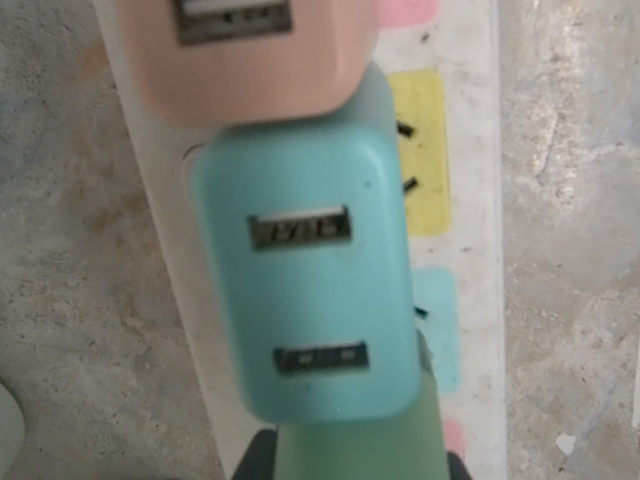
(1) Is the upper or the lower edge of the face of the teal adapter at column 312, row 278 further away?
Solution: the lower edge
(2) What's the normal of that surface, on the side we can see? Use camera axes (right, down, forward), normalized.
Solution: [-0.08, 0.47, -0.88]
